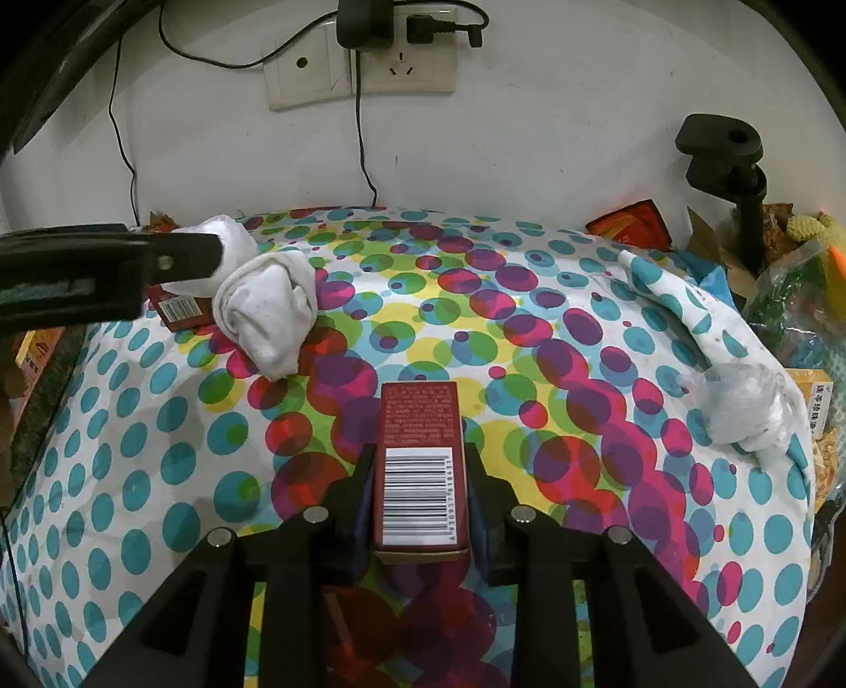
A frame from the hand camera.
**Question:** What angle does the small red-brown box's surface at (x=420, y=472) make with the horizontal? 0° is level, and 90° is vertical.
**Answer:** 0°.

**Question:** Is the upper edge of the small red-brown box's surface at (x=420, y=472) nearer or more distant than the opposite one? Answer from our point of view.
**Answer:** More distant.

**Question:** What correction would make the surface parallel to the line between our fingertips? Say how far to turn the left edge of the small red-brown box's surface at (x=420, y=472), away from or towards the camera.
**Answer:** Turn it 2° towards the camera.

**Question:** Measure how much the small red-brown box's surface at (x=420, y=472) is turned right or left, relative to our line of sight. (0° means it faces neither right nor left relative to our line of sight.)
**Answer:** 1° left.

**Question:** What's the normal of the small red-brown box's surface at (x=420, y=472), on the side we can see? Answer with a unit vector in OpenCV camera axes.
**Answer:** x=-0.02, y=-0.68, z=-0.73

